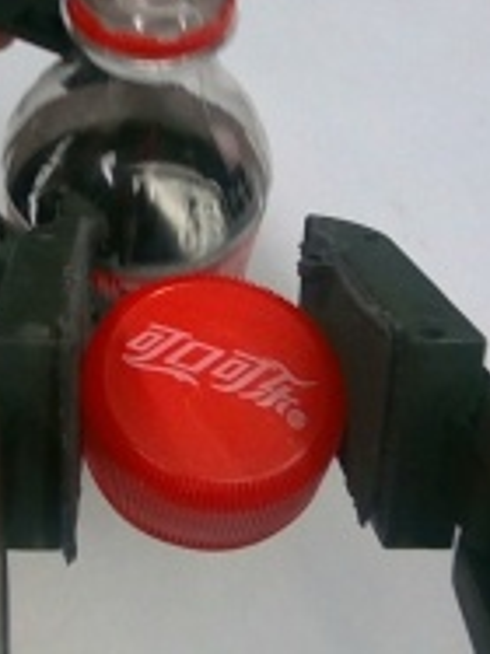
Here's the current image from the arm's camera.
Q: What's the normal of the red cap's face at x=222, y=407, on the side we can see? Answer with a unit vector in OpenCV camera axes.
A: x=0.19, y=-0.51, z=-0.84
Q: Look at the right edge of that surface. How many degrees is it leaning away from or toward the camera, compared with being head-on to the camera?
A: 11° away.
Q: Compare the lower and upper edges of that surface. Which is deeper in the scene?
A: Upper.
